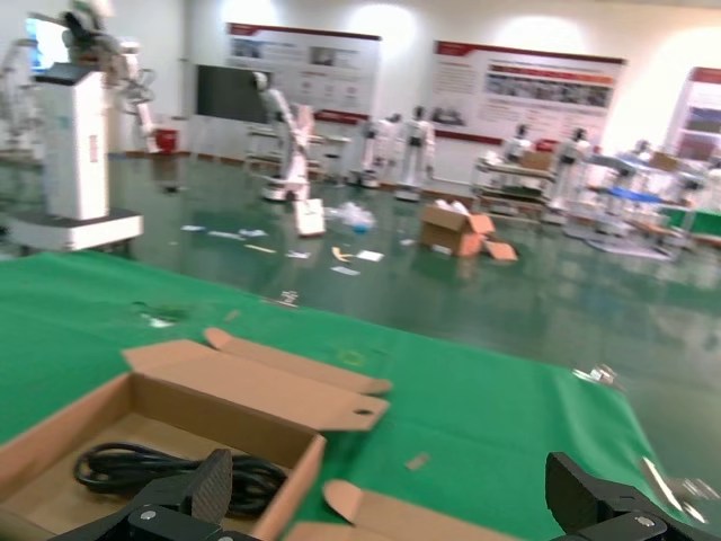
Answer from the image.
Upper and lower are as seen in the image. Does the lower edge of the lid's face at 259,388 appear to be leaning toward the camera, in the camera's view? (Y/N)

Y

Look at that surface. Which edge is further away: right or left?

The right edge.

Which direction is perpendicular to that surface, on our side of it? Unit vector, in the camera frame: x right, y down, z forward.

x=0.22, y=-0.98, z=0.00

